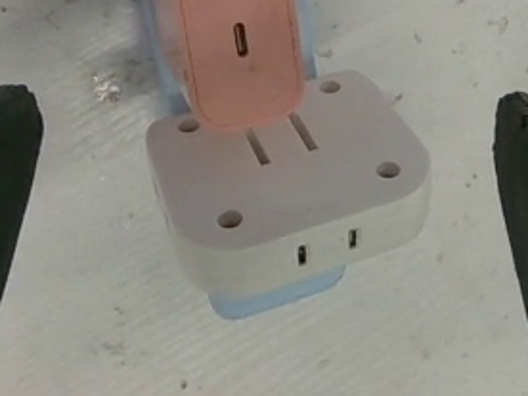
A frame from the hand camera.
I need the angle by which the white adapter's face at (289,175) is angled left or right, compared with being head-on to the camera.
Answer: Left by 3°.
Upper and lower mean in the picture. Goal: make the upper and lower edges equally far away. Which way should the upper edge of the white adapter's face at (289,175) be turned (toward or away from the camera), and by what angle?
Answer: Turn it toward the camera by 46°.
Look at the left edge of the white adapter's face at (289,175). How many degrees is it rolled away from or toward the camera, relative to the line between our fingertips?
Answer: Away from the camera by 2°.
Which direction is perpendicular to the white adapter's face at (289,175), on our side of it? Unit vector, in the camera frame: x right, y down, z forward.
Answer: (-0.06, -0.70, -0.71)
